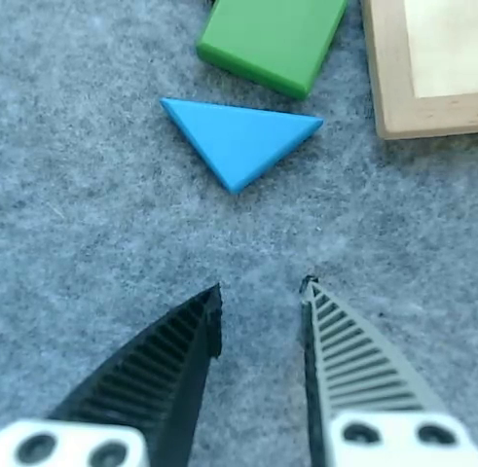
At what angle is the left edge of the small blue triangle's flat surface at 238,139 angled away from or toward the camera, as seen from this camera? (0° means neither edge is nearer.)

0 degrees

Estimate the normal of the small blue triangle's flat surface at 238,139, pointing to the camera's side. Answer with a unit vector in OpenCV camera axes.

x=0.01, y=-0.06, z=-1.00

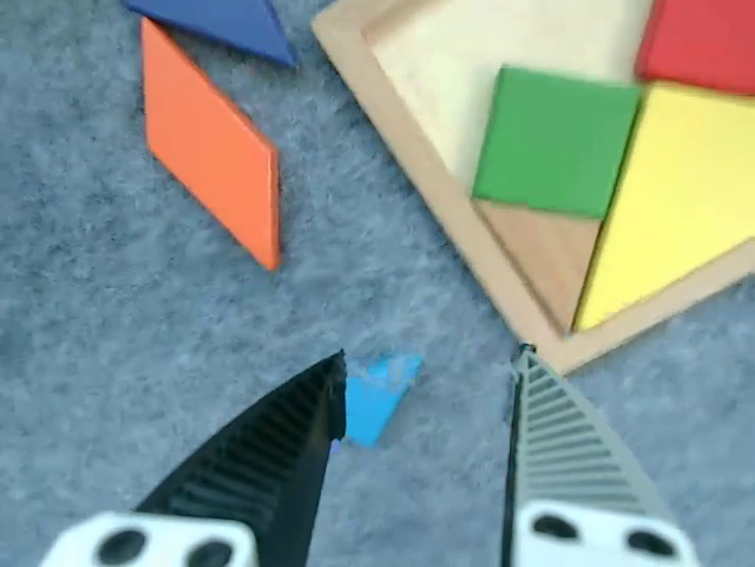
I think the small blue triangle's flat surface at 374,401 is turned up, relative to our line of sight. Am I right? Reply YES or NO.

NO

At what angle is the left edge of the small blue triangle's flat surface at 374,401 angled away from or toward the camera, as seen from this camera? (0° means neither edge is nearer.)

1 degree away

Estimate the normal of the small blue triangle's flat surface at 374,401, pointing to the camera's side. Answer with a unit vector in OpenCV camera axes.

x=-0.01, y=0.24, z=-0.97

